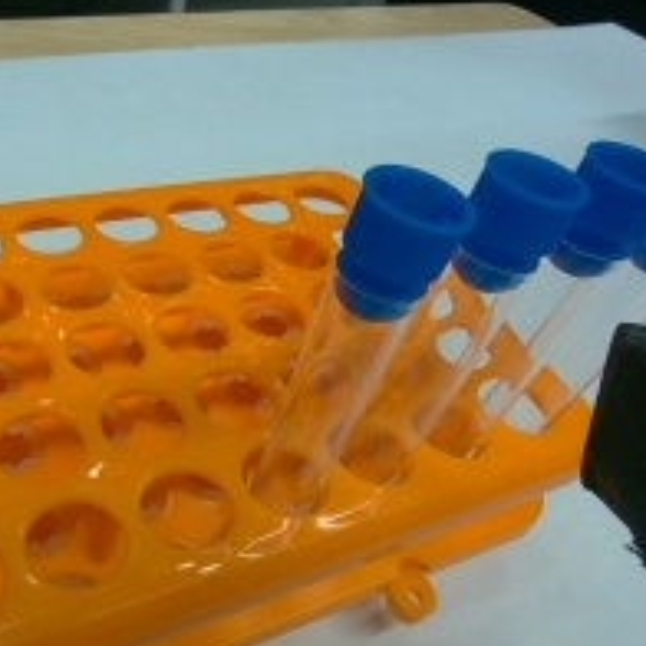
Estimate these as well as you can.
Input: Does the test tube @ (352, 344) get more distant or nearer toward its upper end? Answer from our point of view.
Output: Nearer.
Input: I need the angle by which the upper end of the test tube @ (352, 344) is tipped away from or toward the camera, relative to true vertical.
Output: Toward by 4 degrees.
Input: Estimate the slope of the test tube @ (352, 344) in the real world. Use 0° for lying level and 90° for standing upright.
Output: 86 degrees.
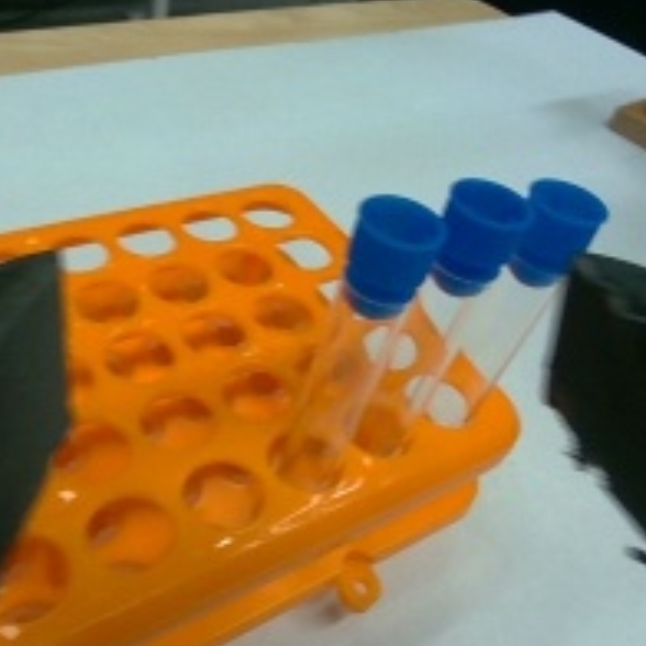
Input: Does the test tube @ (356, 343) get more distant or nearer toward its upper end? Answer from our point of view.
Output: Nearer.
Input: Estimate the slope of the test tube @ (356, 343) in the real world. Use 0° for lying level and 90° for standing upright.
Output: 89 degrees.
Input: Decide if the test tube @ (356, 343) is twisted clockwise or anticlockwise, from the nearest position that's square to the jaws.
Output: Clockwise.
